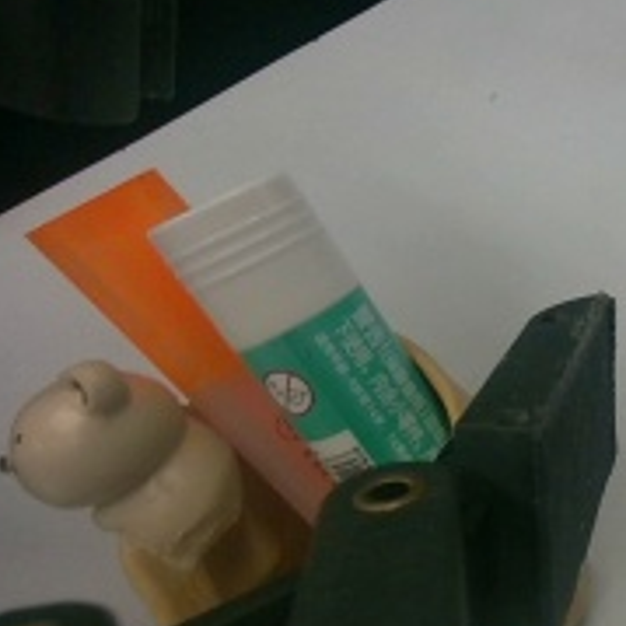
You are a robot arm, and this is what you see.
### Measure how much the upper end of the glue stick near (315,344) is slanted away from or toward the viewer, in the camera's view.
Toward by 6 degrees.

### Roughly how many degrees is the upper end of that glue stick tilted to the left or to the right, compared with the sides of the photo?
Left by 34 degrees.

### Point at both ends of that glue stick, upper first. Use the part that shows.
(219,199) and (403,476)

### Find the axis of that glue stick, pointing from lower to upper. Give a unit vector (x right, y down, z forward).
(-0.50, -0.86, -0.06)

